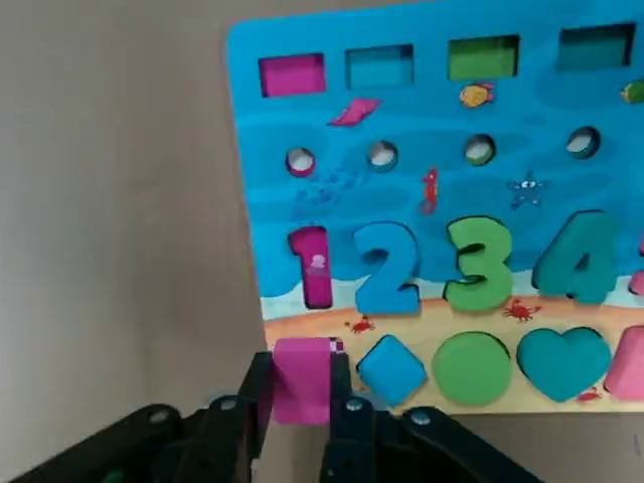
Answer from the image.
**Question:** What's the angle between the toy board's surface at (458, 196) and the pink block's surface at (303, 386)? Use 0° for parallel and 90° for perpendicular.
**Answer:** 6°

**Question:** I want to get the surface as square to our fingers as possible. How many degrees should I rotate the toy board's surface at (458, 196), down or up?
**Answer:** Turn it up by 10°

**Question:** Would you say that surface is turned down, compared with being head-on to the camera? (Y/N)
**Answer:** Y

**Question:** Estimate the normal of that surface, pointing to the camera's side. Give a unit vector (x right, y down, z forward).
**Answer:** x=-0.09, y=0.28, z=-0.96

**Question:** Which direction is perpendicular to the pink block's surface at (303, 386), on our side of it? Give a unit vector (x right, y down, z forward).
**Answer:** x=-0.01, y=0.22, z=-0.98

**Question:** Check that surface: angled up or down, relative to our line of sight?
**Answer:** Down

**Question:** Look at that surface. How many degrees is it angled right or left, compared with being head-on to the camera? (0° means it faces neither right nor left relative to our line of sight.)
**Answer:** Left by 3°

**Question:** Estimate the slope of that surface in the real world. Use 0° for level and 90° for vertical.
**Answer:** 5°

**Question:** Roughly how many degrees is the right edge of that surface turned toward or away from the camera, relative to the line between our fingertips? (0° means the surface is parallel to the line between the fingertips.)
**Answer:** Away by 1°

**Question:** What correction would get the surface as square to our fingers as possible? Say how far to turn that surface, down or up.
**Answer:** Turn it up by 6°

